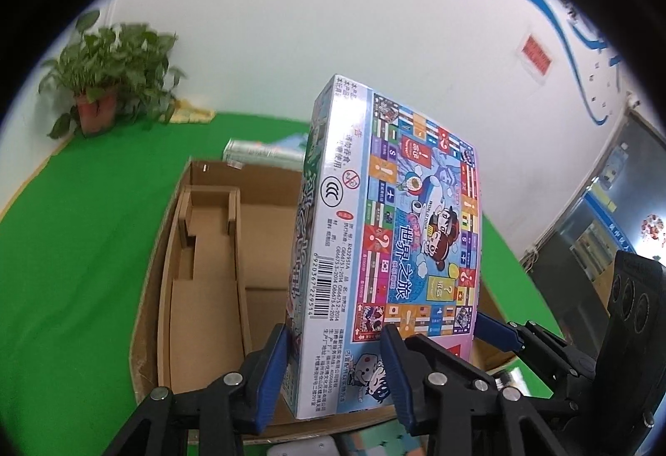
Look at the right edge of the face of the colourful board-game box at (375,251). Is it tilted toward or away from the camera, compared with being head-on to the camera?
away from the camera
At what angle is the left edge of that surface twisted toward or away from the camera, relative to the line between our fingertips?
24° toward the camera
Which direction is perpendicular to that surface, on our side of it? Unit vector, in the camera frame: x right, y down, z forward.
[0.41, -0.13, -0.90]
